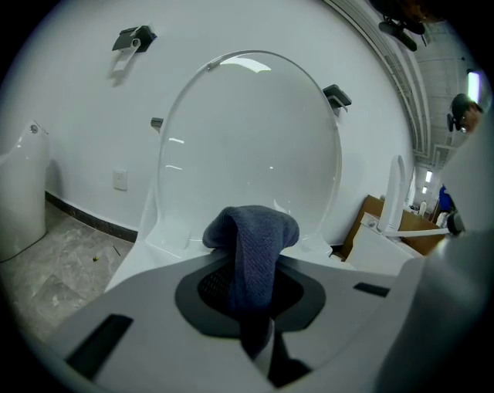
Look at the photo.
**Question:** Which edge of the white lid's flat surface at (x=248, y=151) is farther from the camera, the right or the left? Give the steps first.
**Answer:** Normal (right, down, forward): x=0.27, y=0.12, z=-0.95
Result: the right edge

